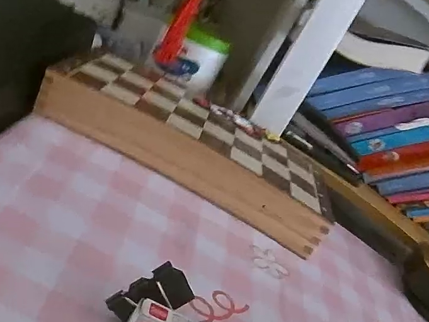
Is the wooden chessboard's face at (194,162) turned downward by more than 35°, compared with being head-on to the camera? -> no
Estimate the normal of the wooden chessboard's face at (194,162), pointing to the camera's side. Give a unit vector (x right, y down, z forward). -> [-0.05, 0.27, -0.96]
